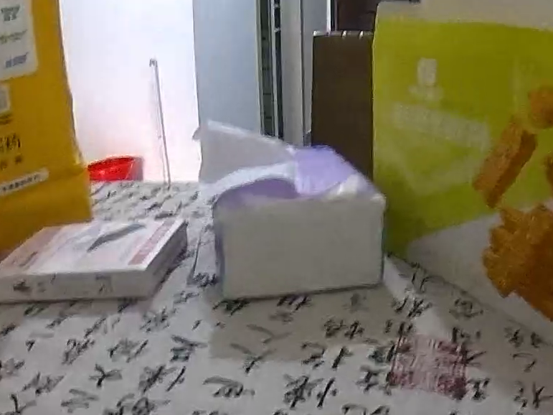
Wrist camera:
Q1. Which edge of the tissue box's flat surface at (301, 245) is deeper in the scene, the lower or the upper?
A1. The lower edge.

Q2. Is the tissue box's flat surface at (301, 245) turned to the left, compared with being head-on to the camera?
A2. No.

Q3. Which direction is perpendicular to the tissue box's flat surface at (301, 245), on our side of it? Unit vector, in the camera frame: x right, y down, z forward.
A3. [0.13, 0.26, -0.96]

